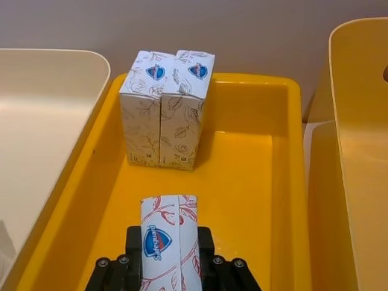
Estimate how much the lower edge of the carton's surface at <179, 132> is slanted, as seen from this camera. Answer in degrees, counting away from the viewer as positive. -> 46
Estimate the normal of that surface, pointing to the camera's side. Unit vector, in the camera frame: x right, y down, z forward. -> (-0.14, 0.74, -0.66)
